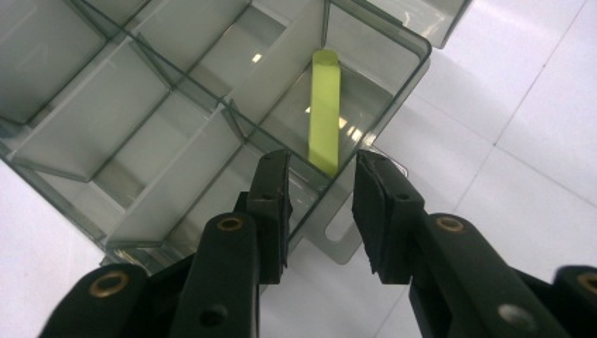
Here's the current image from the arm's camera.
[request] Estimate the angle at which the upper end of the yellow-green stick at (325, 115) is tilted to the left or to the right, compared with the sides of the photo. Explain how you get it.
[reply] Ends: upper (326, 49); lower (323, 176)
Result: to the right by 1°
